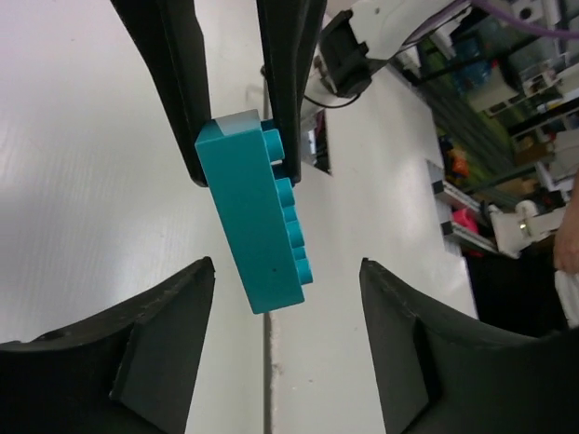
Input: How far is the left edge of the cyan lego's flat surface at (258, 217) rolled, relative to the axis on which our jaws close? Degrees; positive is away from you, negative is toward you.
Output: -6
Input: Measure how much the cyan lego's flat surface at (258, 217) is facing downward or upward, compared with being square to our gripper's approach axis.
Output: 22 degrees up
